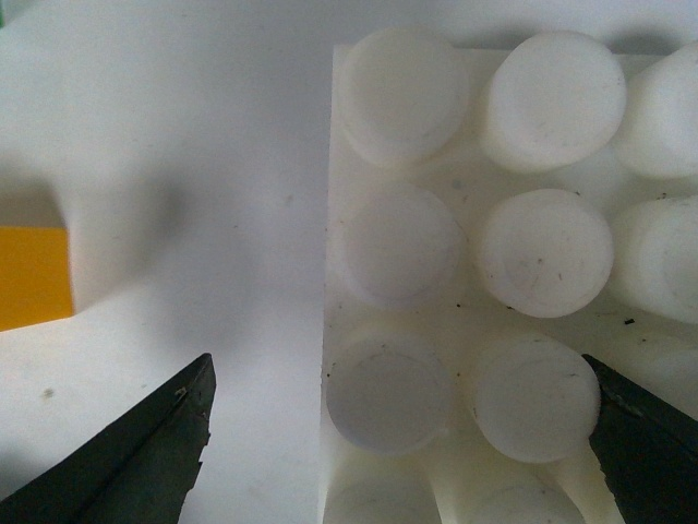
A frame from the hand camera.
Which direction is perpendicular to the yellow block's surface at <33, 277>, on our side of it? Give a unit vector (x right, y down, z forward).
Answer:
[0.98, -0.02, -0.20]
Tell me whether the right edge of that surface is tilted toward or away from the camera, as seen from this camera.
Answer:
away from the camera
